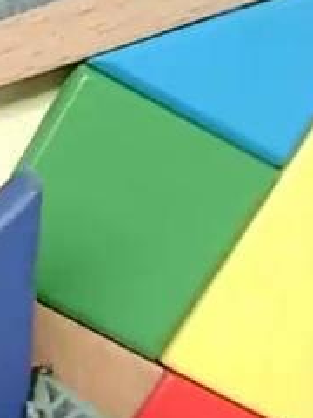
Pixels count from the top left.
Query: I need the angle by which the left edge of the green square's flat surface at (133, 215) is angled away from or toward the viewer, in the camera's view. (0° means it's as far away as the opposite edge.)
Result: 13 degrees toward the viewer.
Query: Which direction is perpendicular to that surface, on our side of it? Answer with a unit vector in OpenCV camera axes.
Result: [0.25, 0.12, -0.96]
